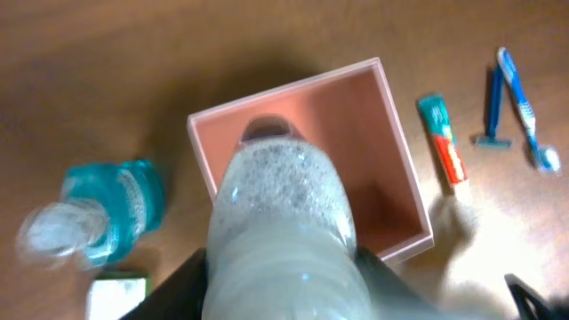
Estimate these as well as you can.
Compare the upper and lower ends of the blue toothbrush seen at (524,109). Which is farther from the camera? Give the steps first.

Ends: lower (547,172); upper (501,47)
Axis, upper to lower (right, down, forward): (0.41, 0.91, 0.07)
Result: The lower end.

